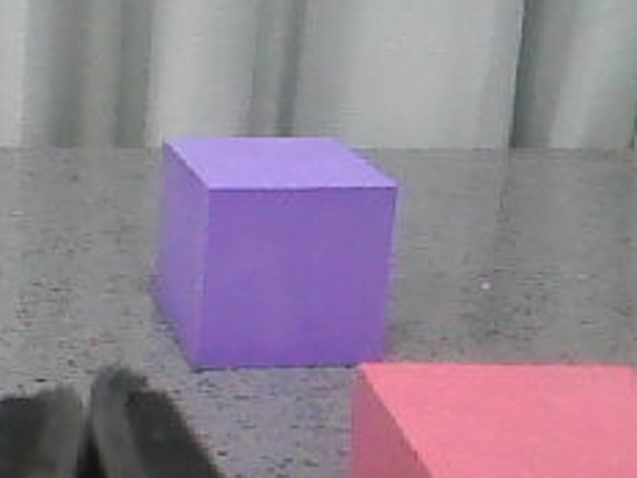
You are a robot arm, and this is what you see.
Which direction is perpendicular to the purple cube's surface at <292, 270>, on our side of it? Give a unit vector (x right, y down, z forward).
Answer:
(0.32, 0.33, -0.89)
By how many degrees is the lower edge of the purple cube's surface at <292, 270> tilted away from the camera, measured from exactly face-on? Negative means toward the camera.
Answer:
22
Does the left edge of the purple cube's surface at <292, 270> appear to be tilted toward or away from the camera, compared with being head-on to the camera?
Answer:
Toward.
